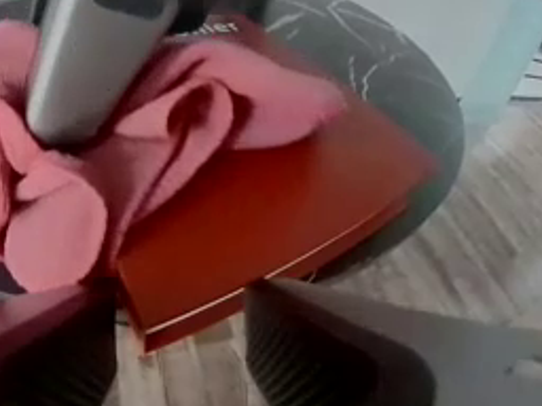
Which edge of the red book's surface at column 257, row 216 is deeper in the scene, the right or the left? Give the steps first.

Normal (right, down, forward): (0.31, -0.55, -0.78)
Result: the right edge

